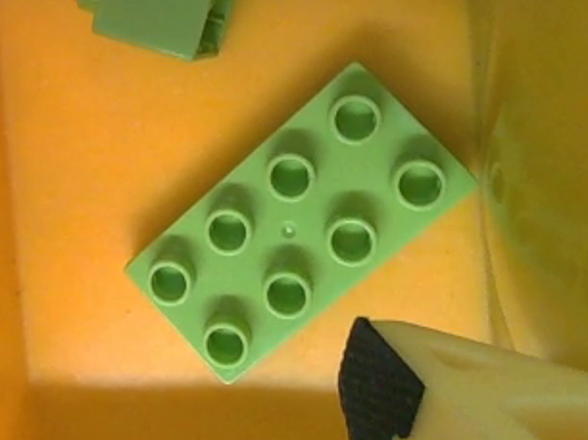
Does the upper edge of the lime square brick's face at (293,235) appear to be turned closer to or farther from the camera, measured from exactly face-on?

closer

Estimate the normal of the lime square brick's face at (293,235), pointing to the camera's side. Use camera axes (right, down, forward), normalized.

[-0.08, 0.20, -0.98]

